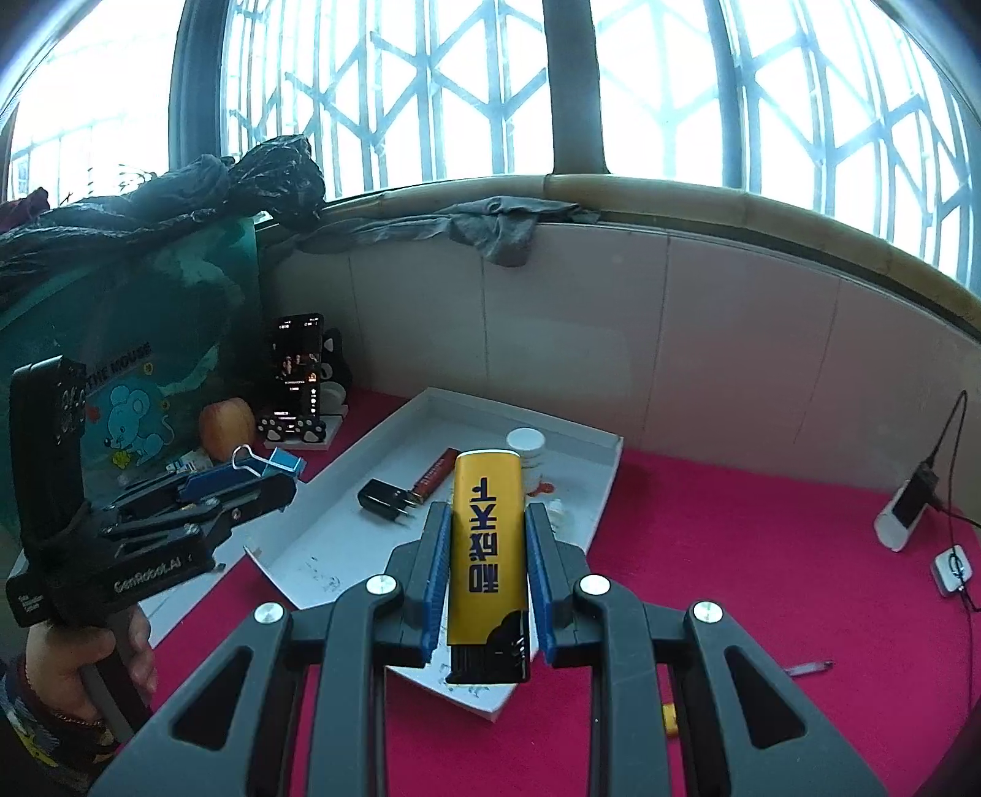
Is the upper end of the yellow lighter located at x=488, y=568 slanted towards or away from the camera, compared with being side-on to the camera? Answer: away from the camera
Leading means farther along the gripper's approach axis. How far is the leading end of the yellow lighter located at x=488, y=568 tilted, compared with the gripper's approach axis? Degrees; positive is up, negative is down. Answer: 39
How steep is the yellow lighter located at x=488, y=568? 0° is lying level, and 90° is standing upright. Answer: 20 degrees
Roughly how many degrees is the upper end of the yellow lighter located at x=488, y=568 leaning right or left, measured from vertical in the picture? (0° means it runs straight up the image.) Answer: 0 degrees
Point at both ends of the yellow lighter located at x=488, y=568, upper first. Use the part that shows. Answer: x=488, y=450 and x=488, y=684
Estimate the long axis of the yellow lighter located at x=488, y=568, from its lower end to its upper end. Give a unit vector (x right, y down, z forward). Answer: (0.00, -0.78, 0.63)
